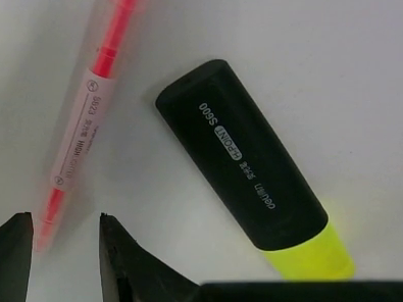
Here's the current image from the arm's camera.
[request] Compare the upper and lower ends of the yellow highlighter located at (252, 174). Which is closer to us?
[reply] the upper end
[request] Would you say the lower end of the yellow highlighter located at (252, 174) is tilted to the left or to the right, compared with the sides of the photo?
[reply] to the right
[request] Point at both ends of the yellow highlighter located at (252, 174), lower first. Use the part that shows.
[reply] (330, 286) and (183, 76)
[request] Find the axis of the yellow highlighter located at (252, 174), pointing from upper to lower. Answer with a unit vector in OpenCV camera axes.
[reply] [0.51, 0.70, 0.50]
